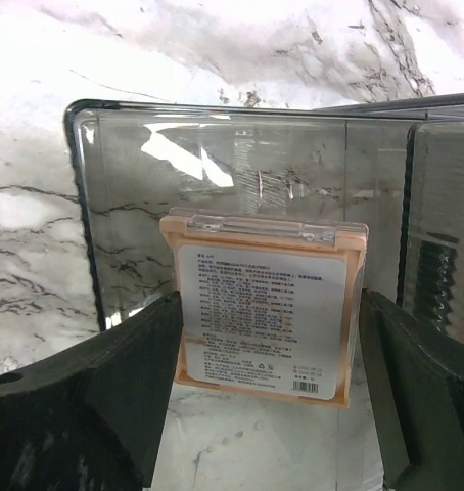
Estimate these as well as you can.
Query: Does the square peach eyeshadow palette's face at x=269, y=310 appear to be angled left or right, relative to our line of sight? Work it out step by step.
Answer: Normal (right, down, forward): (-0.24, 0.37, -0.90)
Result: Left.
